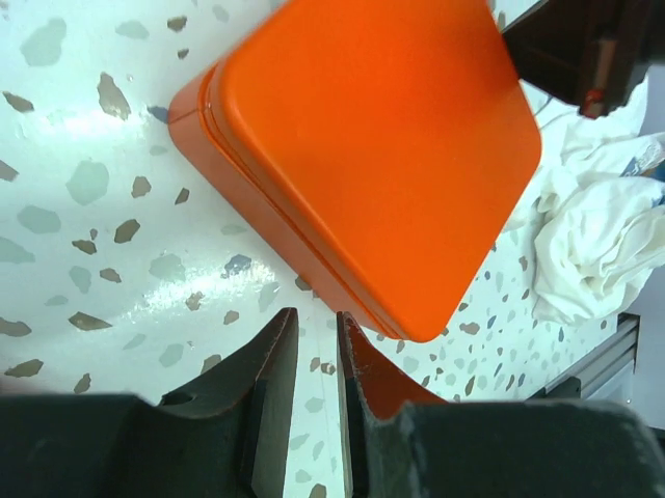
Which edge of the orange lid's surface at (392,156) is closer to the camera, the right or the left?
Left.
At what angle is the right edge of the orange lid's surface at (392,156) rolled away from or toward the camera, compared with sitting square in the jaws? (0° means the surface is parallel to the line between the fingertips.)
36° away.
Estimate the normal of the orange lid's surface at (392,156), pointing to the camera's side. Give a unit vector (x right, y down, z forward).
(0.58, 0.07, -0.81)
